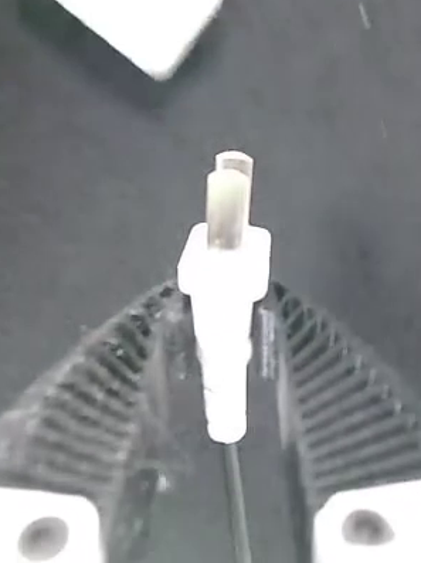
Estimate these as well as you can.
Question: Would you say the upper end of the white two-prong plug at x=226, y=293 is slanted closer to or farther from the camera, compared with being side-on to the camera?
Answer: Closer to the camera

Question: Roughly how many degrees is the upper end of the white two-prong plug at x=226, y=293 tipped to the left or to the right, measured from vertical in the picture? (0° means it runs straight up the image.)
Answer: 2° to the right

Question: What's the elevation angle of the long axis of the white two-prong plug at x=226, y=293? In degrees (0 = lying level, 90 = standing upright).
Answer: 15°

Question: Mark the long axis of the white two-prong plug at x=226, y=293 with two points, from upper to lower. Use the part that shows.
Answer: x=230, y=152 and x=222, y=443

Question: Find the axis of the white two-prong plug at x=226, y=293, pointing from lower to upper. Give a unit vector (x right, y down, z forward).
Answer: (0.01, -0.90, -0.44)

